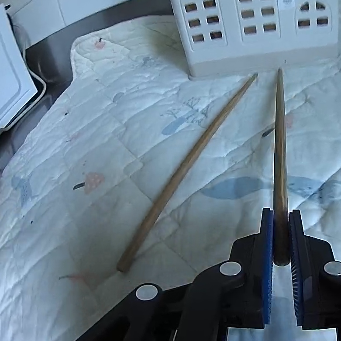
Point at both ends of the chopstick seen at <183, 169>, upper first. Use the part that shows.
<255, 73> and <119, 270>

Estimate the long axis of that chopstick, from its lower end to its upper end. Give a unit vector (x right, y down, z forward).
x=0.53, y=-0.71, z=0.46

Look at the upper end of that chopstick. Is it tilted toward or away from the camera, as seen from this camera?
away from the camera

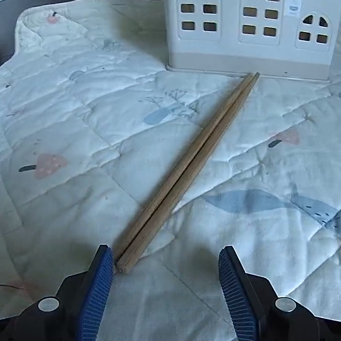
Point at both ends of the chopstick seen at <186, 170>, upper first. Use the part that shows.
<255, 71> and <116, 269>

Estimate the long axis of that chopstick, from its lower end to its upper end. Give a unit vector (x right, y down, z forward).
x=0.48, y=-0.62, z=0.62

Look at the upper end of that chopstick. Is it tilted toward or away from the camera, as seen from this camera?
away from the camera

